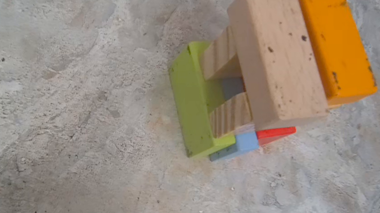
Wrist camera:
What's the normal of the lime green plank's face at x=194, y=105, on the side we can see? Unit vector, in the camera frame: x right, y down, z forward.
[-0.83, 0.06, -0.55]

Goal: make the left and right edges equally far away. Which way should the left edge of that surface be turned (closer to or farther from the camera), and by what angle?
turn it 56 degrees closer to the camera

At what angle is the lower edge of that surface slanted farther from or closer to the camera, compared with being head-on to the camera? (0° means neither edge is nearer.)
6 degrees farther from the camera

